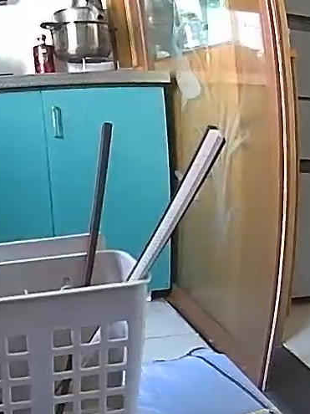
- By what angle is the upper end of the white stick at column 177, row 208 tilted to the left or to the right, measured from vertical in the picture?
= 30° right
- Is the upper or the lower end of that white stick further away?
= lower
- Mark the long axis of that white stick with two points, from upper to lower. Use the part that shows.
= column 219, row 130 and column 131, row 284
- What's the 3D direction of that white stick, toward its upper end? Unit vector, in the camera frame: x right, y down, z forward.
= x=0.48, y=-0.81, z=-0.33
